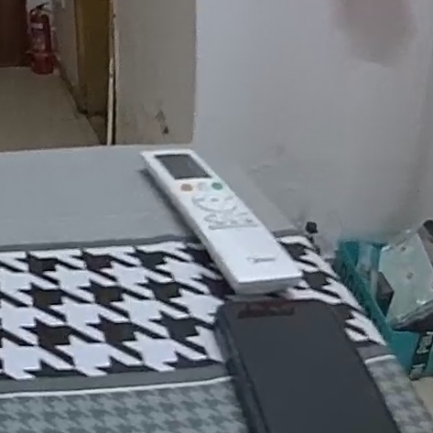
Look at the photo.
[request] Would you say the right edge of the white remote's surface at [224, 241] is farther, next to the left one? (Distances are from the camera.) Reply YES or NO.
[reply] YES
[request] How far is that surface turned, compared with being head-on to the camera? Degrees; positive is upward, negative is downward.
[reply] 59
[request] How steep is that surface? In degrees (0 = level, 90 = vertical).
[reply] 1 degree
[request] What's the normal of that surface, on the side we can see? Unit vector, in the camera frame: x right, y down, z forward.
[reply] (0.14, -0.87, -0.47)
